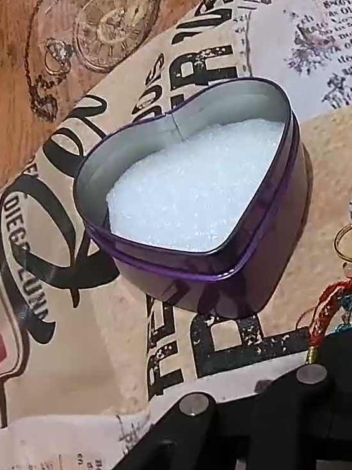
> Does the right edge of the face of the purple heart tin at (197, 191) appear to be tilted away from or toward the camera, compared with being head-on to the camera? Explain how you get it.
Normal (right, down, forward): [-0.44, -0.67, -0.60]
Result: Toward the camera.
